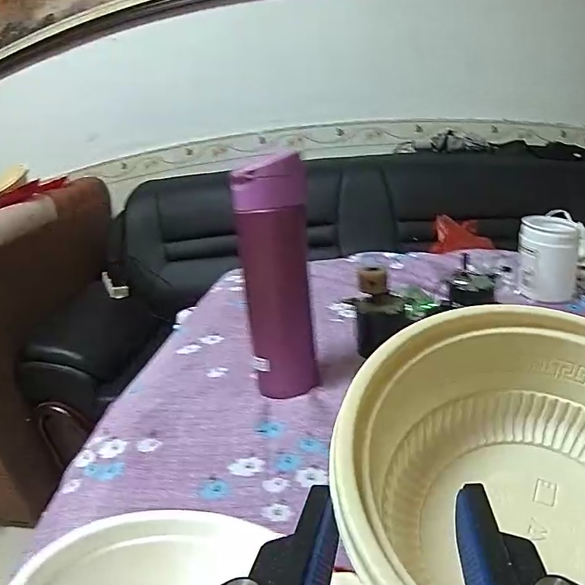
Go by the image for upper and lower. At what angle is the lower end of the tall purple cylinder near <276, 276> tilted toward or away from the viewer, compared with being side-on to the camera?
away by 11°
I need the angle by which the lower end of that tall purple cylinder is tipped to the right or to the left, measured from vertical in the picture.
right by 7°
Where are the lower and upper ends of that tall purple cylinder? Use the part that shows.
<294, 397> and <262, 155>
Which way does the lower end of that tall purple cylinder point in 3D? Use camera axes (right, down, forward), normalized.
x=0.13, y=0.97, z=0.22
